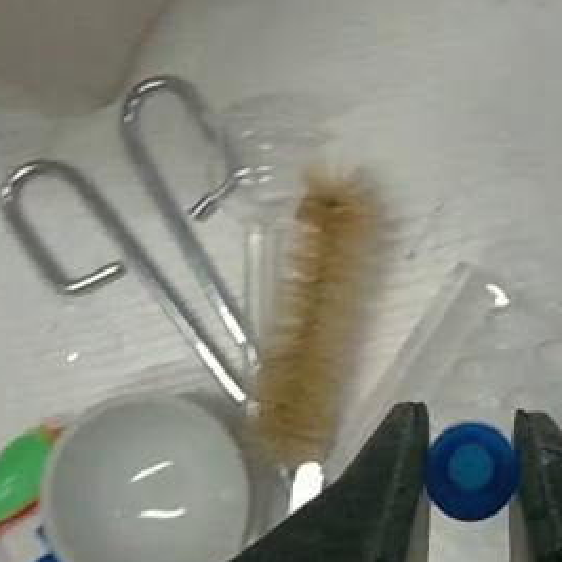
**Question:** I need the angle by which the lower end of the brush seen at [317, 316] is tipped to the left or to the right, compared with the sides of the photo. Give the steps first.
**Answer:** Ends: lower [285, 465]; upper [348, 169]
Result: 12° left

